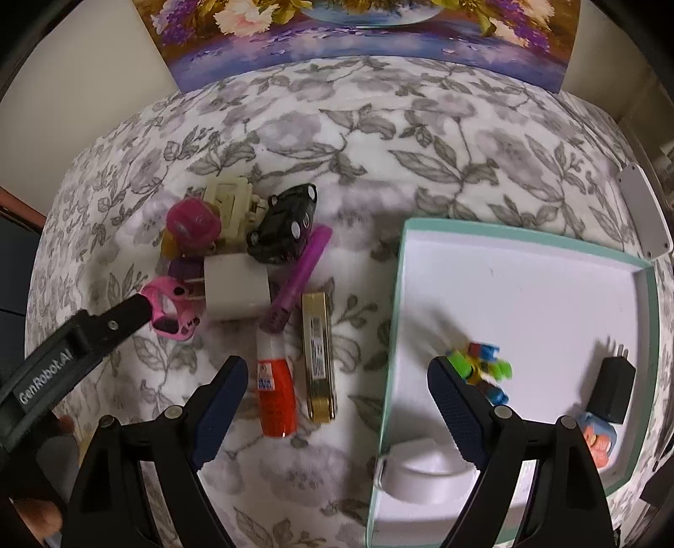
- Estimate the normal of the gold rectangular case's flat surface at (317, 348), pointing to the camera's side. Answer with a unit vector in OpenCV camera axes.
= [-0.10, -0.26, -0.96]
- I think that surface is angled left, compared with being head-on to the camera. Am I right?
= yep
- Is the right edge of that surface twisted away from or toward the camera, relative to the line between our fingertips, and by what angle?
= 6° toward
